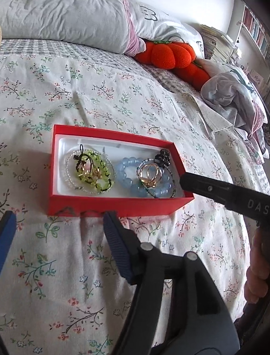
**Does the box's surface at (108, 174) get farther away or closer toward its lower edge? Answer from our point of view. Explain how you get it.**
Normal (right, down, forward): (0.43, -0.46, -0.78)
Result: Closer.

